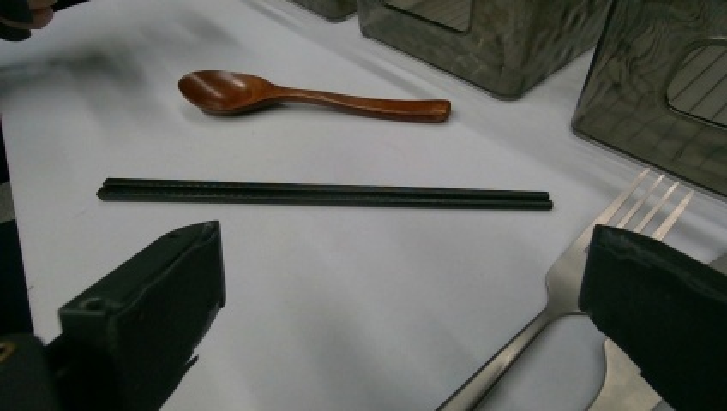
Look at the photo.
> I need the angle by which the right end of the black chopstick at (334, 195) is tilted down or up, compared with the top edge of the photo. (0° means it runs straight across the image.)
down by 1 degree
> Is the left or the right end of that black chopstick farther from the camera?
the left end
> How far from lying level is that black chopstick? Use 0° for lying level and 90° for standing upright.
0 degrees
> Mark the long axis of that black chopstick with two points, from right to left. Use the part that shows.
(551, 200) and (98, 189)
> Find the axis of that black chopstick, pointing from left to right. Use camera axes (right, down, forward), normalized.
(0.98, 0.03, -0.19)
